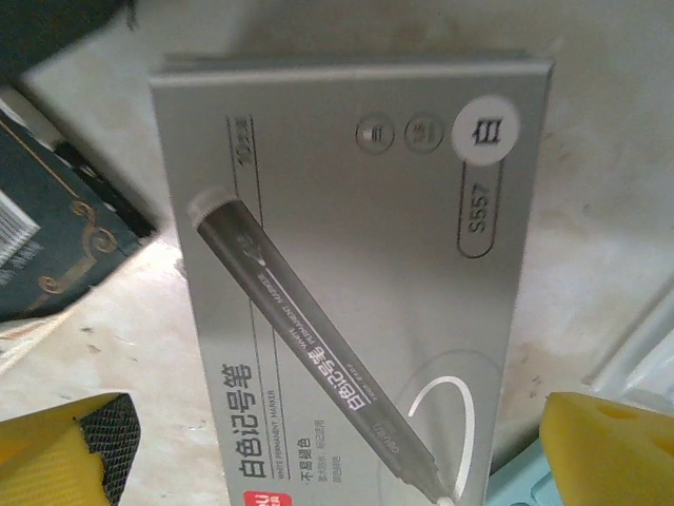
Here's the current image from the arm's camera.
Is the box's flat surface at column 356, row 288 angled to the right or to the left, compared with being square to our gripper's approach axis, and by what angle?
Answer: 3 degrees to the left.
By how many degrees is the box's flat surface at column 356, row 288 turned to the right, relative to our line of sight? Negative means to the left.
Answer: 0
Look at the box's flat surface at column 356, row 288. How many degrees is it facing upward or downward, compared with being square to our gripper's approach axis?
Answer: 2 degrees upward.
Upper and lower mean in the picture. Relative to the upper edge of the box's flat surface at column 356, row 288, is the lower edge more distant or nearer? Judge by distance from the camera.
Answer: More distant.
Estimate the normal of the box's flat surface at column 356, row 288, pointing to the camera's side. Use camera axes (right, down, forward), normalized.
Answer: (-0.04, 0.39, -0.92)
